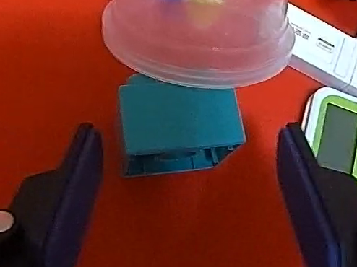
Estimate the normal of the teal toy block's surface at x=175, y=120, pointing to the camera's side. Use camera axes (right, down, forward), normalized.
x=0.14, y=-0.28, z=-0.95

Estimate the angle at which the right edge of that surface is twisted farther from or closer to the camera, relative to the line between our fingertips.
9 degrees farther

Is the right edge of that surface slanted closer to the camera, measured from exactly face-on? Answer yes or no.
No

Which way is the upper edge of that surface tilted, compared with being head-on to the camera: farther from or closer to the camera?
Farther

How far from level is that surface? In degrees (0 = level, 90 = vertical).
1 degree

